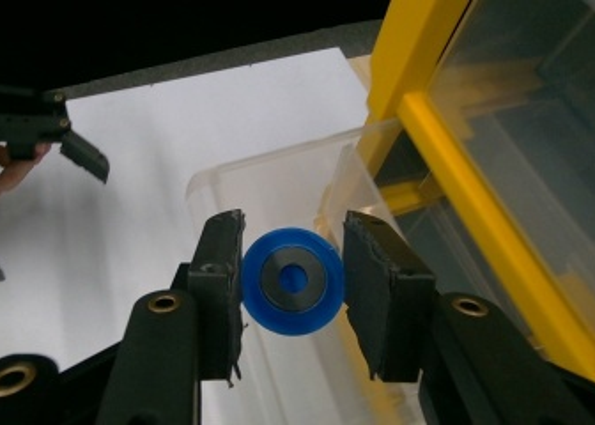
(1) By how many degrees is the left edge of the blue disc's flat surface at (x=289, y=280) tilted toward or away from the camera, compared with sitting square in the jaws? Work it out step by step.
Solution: Normal (right, down, forward): x=0.01, y=-0.21, z=-0.98
Line between the fingertips: x=0.99, y=0.01, z=0.12
Result: 6 degrees away
